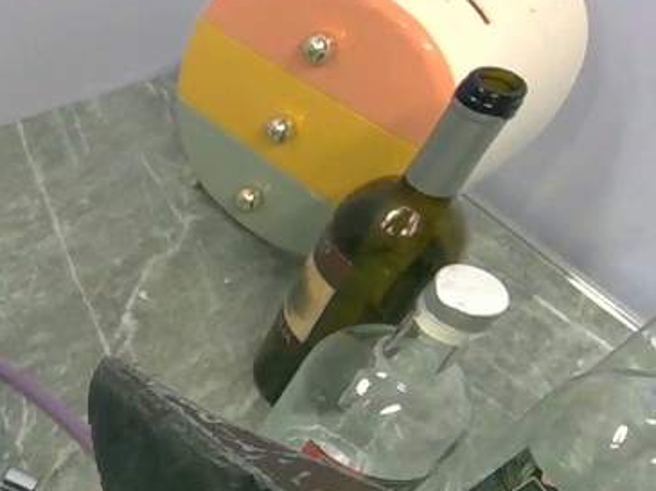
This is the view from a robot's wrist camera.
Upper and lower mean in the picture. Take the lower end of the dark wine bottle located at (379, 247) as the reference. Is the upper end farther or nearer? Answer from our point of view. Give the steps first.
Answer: Ends: upper (524, 78); lower (255, 391)
Axis, lower to upper (right, down, forward): [0.46, -0.67, -0.58]
Result: nearer
